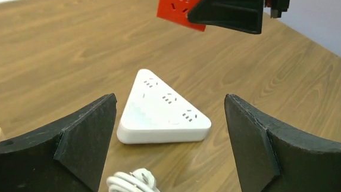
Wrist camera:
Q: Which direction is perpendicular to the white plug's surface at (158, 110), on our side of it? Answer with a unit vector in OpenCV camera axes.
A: x=0.28, y=-0.71, z=-0.65
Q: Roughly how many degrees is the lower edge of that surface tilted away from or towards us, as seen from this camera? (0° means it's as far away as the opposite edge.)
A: Towards by 43°.
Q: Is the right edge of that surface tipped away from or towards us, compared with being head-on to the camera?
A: Away.
